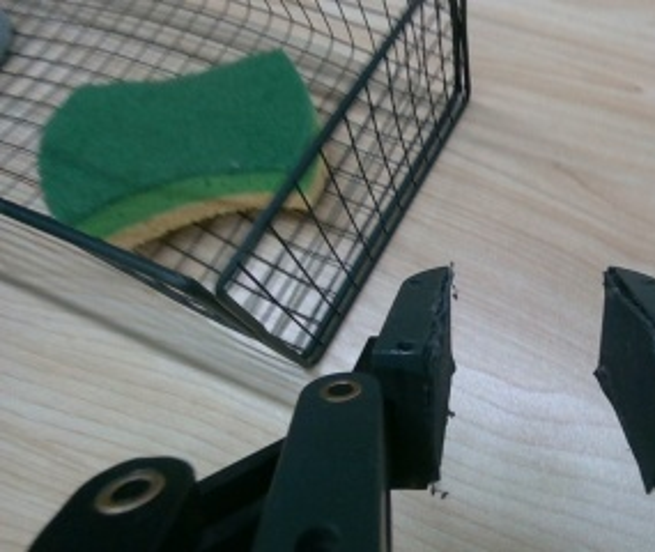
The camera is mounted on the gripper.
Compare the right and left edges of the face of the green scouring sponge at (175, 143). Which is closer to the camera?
right
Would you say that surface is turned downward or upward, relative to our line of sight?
up
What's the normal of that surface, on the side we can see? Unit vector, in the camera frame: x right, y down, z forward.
(-0.25, -0.47, -0.84)
